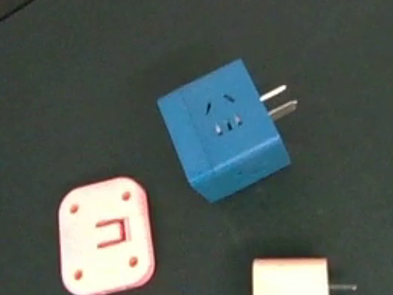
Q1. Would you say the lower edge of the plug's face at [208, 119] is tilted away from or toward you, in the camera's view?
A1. toward

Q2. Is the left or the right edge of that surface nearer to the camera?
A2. right

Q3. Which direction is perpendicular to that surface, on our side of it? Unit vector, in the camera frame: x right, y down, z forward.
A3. [-0.23, -0.24, -0.94]

